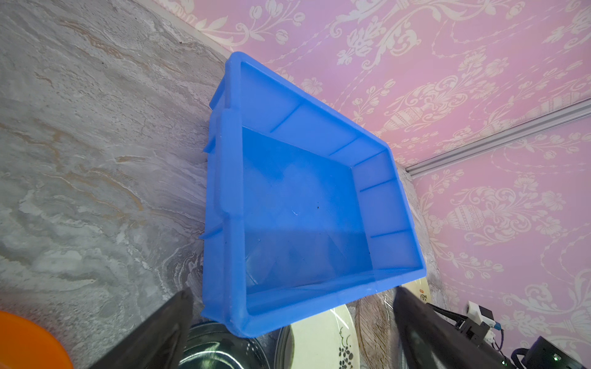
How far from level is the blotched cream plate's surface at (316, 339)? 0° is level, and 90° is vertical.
3°
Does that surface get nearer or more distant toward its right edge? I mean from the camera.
more distant
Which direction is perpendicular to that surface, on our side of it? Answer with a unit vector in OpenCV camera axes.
x=0.65, y=-0.30, z=-0.70
